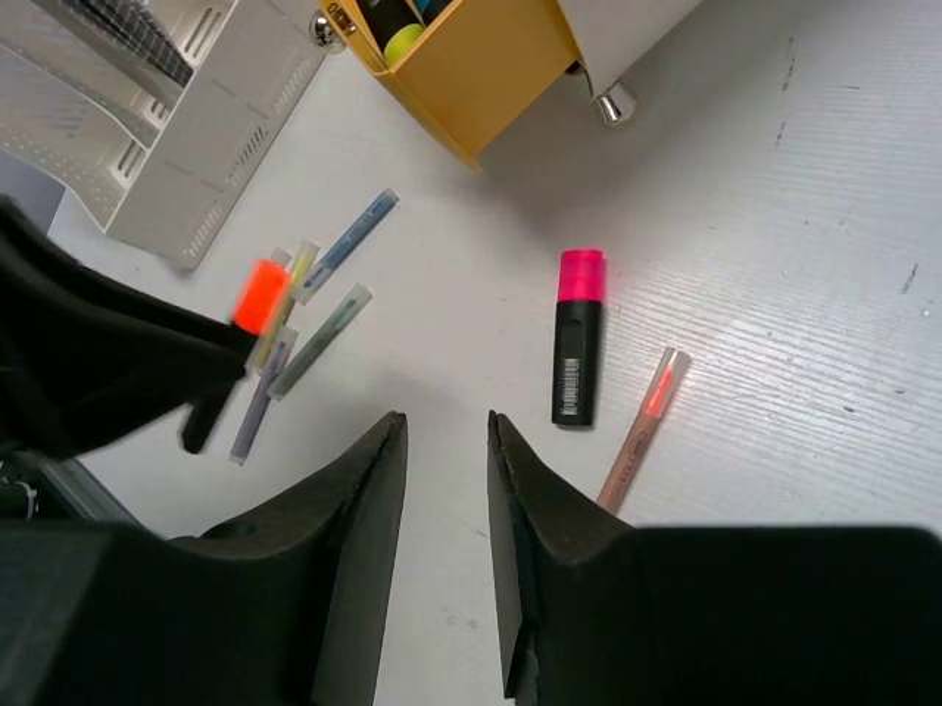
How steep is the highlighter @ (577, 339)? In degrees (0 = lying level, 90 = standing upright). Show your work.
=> Ends: lower (570, 426); upper (584, 250)
Axis, upper to lower (right, down, forward): (-0.10, 0.98, -0.15)
Up: (-0.49, -0.22, -0.84)
Result: 3 degrees
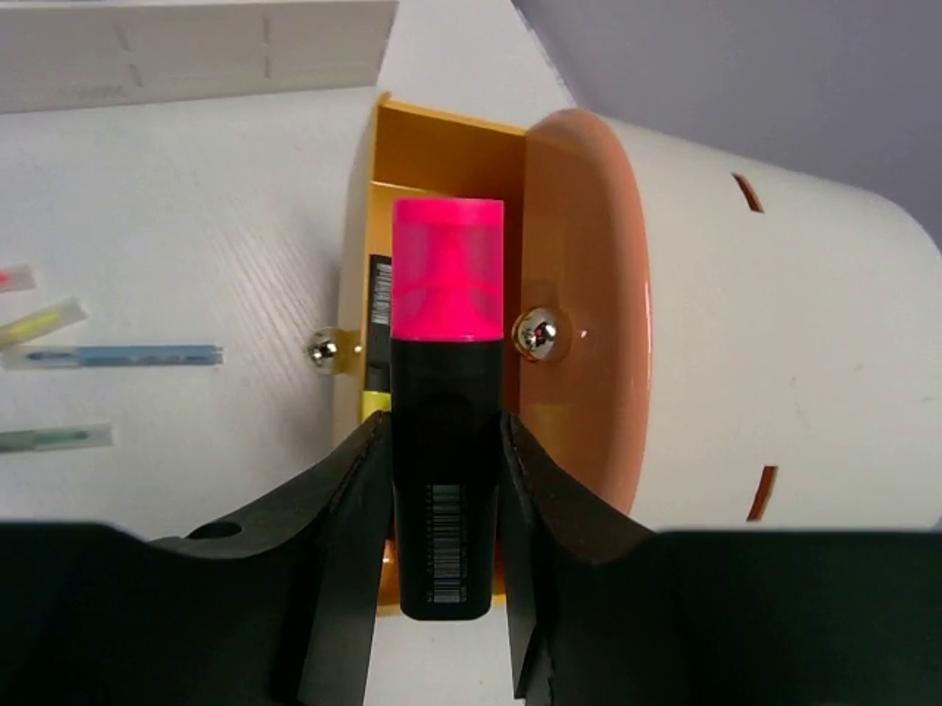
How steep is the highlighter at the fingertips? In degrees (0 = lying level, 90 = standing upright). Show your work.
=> Ends: upper (454, 198); lower (446, 620)
Axis, lower to upper (right, down, forward): (0.02, -0.99, -0.10)
Up: (0.32, -0.17, -0.93)
Result: 16 degrees
